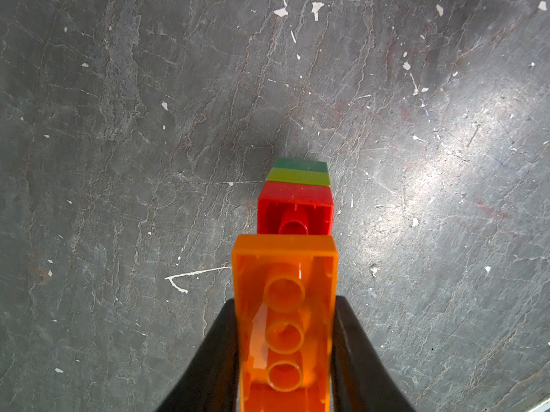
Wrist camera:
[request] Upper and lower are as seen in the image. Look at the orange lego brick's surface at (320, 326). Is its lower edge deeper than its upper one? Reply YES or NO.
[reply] YES
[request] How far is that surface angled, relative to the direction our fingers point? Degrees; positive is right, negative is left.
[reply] -2
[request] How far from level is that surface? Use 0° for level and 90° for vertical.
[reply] 10 degrees
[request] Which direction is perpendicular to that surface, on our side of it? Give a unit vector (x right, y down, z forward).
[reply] (-0.07, 0.26, -0.96)
